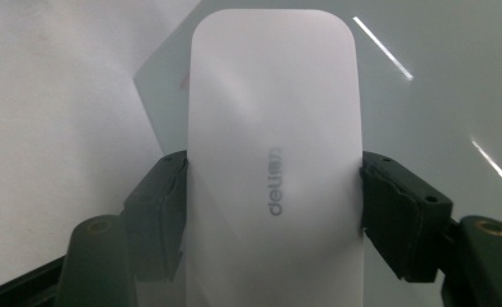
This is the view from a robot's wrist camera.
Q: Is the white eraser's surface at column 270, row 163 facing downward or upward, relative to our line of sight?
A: upward
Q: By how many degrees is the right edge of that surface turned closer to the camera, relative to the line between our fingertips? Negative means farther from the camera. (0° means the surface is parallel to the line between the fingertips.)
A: 2
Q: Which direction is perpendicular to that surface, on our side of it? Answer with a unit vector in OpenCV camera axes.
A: [-0.01, -0.32, -0.95]
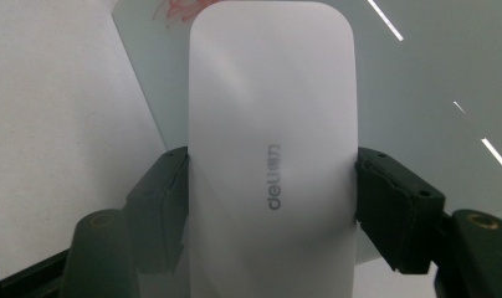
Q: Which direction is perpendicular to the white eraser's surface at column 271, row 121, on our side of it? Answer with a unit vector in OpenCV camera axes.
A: [0.01, -0.22, -0.98]
